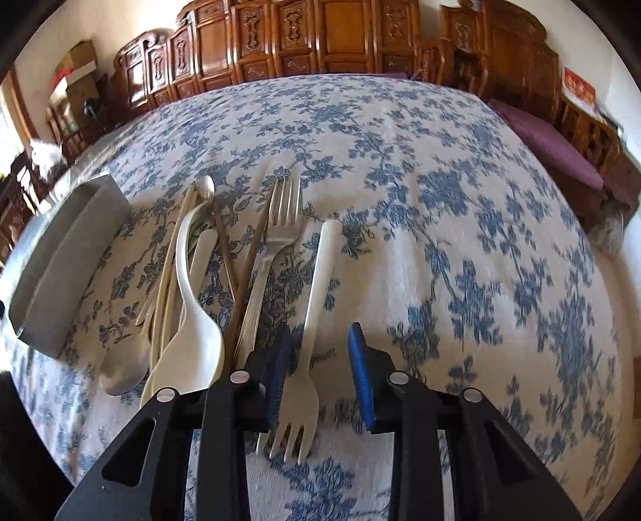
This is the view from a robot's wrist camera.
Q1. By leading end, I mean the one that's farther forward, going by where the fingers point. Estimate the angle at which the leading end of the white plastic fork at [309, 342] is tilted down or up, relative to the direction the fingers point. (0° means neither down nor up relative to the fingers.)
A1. 46° up

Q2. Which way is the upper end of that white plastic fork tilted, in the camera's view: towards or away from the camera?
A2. away

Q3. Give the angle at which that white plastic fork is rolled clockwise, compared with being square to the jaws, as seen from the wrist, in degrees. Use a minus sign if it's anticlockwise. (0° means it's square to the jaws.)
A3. 13

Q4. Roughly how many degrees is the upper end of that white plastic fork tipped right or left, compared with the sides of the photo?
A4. 10° right

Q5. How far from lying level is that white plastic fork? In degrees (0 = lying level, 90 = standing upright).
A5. 3°

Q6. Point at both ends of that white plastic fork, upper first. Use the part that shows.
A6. [331, 219] and [287, 462]

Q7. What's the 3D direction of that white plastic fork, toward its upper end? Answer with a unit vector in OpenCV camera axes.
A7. [0.16, -0.84, 0.52]

